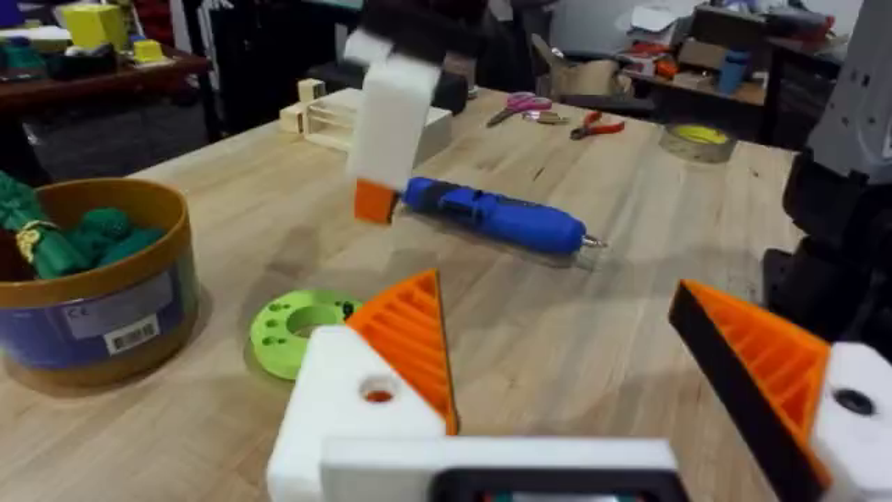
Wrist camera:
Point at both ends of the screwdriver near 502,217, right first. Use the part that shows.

605,247 and 404,188

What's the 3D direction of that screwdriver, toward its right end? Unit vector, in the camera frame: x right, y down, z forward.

(0.87, 0.29, -0.40)

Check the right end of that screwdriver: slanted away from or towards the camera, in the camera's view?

Towards the camera.

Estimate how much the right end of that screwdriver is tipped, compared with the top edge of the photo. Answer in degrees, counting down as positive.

16

